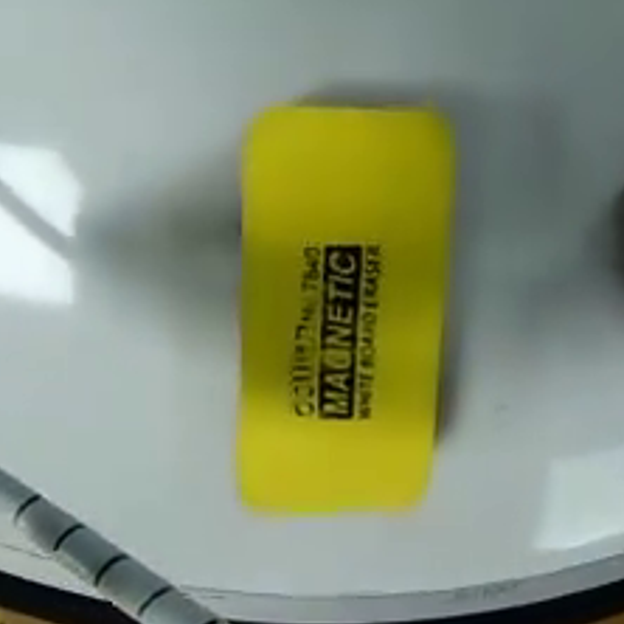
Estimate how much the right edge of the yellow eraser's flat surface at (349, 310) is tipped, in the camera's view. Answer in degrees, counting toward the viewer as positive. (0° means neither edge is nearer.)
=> -4
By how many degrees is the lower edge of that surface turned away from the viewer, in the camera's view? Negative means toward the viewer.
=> 16
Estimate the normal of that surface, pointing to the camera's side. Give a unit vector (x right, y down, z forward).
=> (0.01, 0.28, -0.96)
